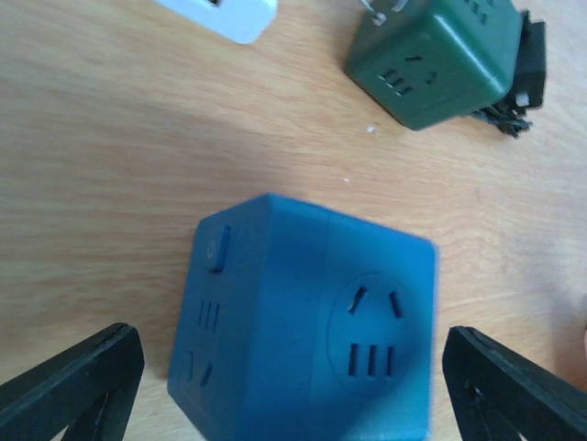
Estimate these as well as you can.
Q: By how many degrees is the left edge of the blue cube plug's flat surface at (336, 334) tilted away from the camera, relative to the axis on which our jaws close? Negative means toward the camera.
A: -31
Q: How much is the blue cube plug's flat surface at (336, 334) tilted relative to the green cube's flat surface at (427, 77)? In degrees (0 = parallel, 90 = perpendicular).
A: 90°
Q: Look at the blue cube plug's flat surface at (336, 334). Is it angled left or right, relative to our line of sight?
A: right
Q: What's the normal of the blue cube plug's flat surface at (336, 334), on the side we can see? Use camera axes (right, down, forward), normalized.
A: (0.52, -0.14, -0.84)
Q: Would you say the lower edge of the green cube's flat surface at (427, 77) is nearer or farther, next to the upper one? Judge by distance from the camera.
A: farther
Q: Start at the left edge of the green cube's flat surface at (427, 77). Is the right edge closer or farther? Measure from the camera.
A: closer
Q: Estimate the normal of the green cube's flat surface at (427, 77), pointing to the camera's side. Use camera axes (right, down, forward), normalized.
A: (-0.34, 0.88, -0.35)
